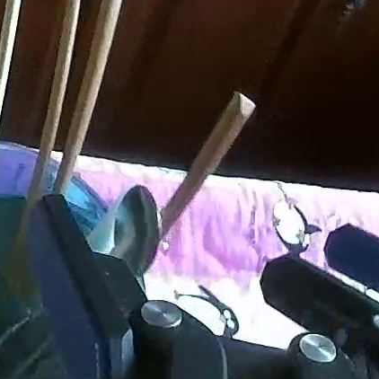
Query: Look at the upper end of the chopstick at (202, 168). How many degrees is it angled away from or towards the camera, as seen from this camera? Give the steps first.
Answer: Ends: upper (246, 96); lower (155, 237)
Axis, lower to upper (right, down, forward): (0.56, -0.82, -0.12)
Result: towards by 4 degrees
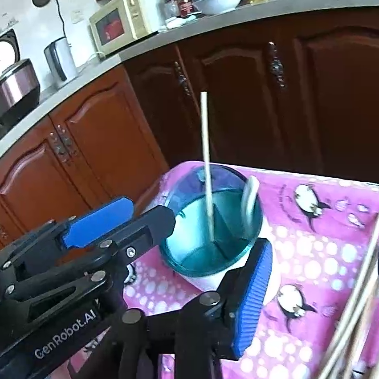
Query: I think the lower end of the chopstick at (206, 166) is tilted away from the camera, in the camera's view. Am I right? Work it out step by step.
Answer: Ends: lower (213, 241); upper (205, 90)
Axis, upper to lower (right, down, forward): (0.09, 0.97, 0.22)
Result: yes
